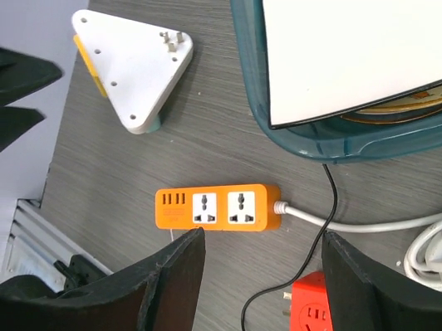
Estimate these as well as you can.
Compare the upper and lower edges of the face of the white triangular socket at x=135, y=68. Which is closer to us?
lower
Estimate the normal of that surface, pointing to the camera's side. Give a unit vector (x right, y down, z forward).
x=0.07, y=-0.20, z=-0.98
